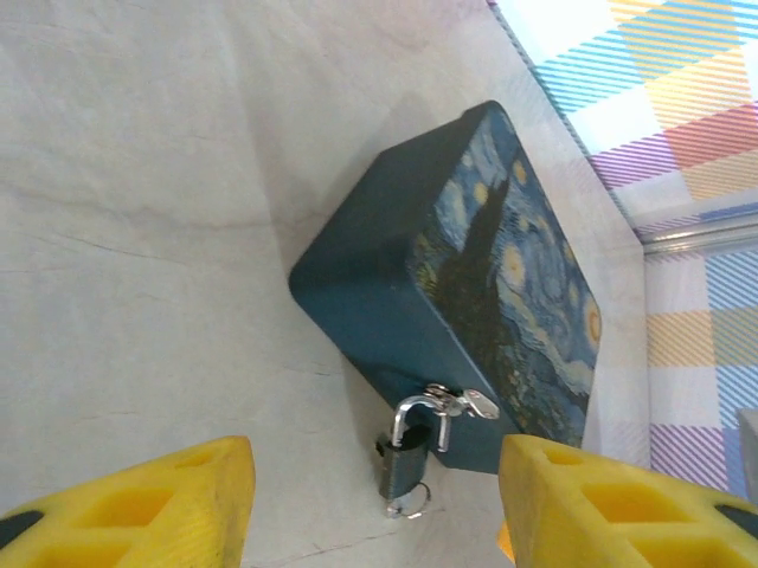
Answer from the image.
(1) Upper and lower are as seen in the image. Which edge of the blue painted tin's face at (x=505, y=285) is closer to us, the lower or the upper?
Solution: the lower edge
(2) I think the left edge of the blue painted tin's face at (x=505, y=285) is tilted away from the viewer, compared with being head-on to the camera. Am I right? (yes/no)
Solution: no
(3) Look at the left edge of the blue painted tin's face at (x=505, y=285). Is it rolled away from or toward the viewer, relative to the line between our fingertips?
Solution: toward the viewer
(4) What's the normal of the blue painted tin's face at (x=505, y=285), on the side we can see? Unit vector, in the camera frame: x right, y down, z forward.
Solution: [0.74, -0.12, -0.66]
